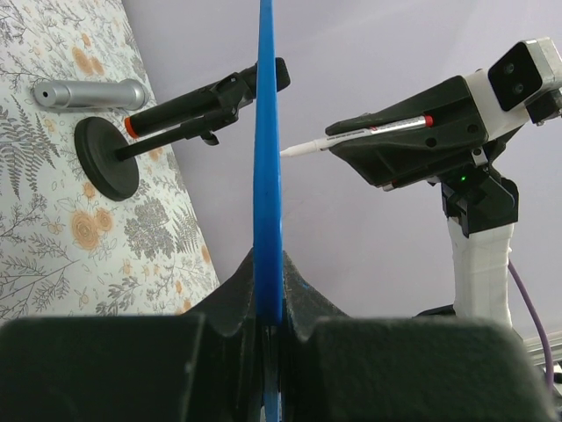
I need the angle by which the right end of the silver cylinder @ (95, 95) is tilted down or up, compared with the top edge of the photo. 1° down
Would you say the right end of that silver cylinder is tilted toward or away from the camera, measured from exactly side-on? Away
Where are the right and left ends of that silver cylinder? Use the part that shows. (149, 96) and (34, 93)
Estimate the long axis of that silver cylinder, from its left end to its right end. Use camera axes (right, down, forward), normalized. [0.07, -0.30, 0.95]
